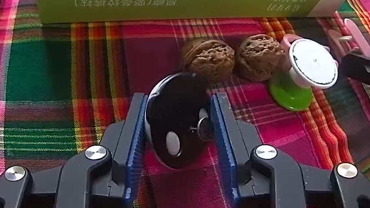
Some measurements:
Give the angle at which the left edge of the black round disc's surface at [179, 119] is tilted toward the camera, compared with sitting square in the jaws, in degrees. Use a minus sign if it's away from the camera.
26
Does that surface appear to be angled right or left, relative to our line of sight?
right
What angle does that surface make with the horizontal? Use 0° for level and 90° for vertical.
26°
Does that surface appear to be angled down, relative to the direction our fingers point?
nope
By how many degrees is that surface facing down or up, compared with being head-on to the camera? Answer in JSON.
{"direction": "down", "degrees": 3}
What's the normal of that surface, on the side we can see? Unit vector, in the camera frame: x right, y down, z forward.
[0.46, 0.00, -0.89]
